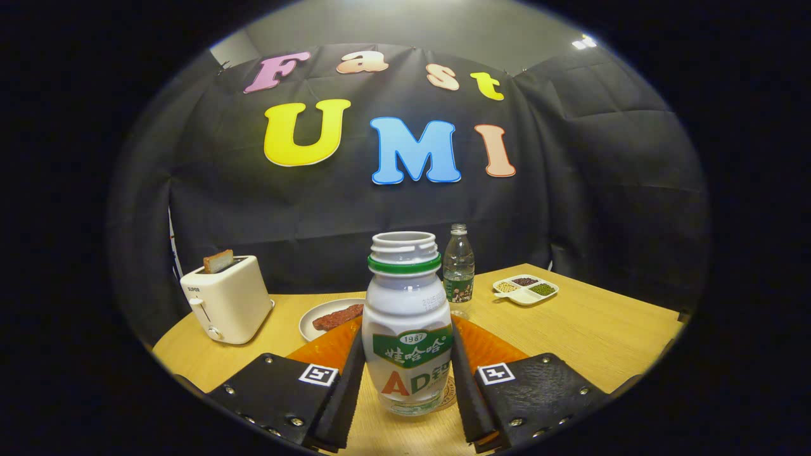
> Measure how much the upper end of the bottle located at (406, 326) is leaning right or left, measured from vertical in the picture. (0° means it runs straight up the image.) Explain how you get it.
Ends: upper (403, 231); lower (410, 416)
Result: Left by 2 degrees.
